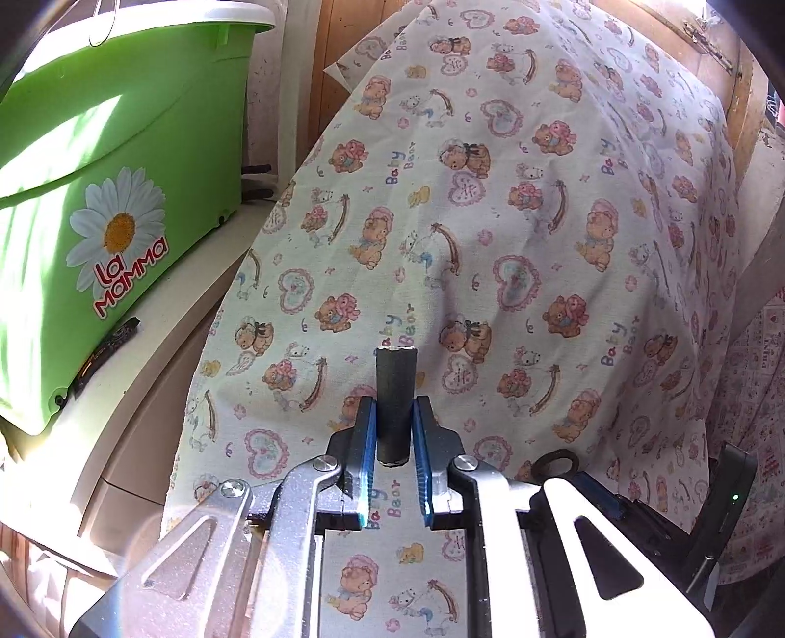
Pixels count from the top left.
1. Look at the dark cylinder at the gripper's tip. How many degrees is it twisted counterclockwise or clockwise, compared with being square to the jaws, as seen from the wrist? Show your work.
Ends: upper (396, 347); lower (393, 466)
Axis, lower to upper (right, down, forward): x=0.02, y=-1.00, z=0.06
Fingers: x=-0.02, y=-0.24, z=0.97
Result: CW by 1 degree
